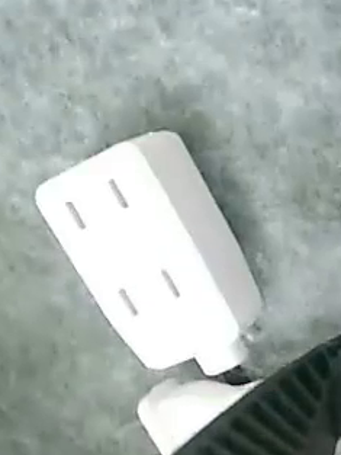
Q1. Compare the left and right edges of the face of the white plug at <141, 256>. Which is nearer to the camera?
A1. right

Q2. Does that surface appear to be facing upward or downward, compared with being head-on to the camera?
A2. down

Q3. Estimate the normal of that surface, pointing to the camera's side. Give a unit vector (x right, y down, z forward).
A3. x=-0.46, y=0.30, z=-0.84

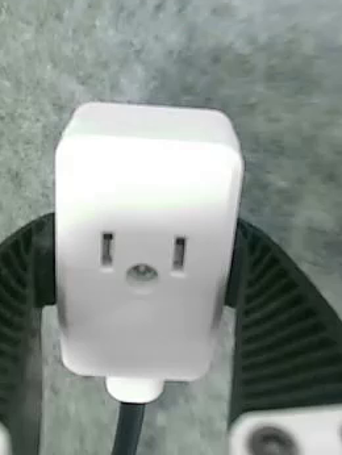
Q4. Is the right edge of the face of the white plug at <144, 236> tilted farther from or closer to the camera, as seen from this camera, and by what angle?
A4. closer by 4 degrees

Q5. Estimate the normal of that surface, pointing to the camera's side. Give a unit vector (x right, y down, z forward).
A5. x=-0.03, y=0.51, z=-0.86

